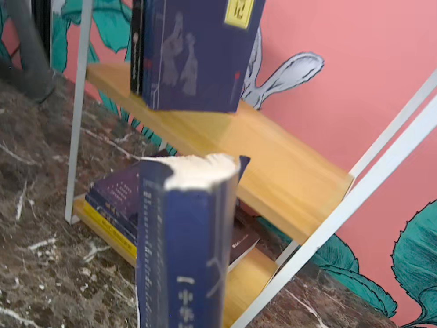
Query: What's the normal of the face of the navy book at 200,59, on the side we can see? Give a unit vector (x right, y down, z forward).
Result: x=0.70, y=0.35, z=-0.62
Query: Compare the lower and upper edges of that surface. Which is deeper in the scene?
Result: lower
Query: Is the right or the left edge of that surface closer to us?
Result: left
